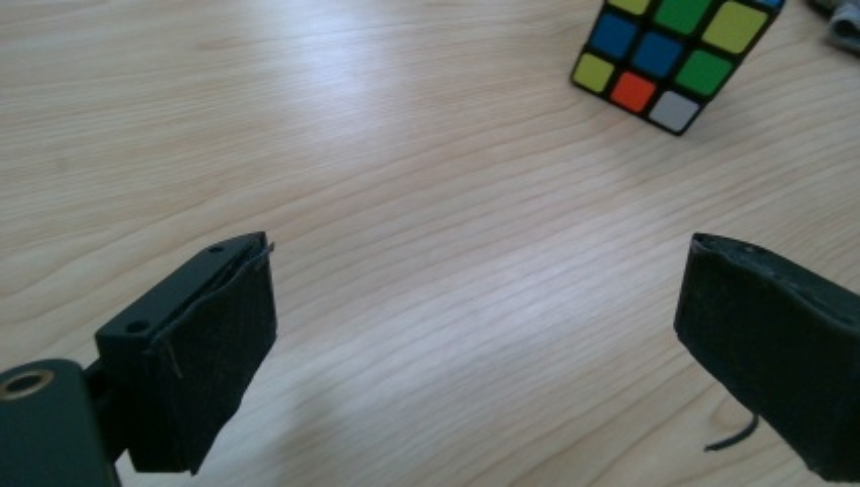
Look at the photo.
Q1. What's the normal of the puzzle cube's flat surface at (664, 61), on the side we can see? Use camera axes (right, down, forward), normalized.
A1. (-0.55, 0.58, -0.60)

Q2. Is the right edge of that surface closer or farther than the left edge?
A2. Closer

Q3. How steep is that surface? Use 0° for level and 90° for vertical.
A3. 82 degrees

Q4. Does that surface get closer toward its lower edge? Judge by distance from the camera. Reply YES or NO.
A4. NO

